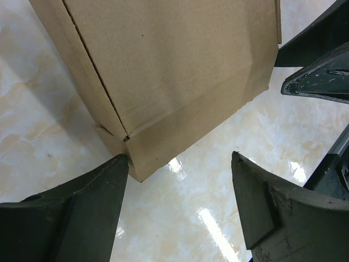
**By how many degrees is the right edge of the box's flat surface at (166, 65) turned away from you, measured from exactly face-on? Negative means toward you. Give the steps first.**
Normal (right, down, forward): [0.60, 0.23, -0.77]
Result: 34

